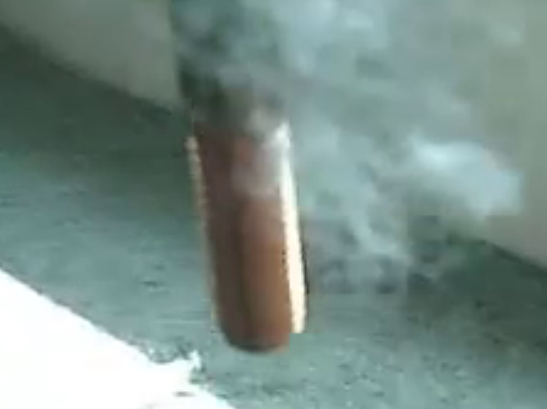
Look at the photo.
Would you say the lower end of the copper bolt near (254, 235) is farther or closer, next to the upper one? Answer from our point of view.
Farther.
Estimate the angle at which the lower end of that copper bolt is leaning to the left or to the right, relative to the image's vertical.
Right by 7 deg.
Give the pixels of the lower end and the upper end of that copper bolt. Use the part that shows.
(268, 350) and (240, 117)
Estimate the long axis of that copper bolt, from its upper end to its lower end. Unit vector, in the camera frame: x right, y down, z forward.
x=0.09, y=0.84, z=0.53
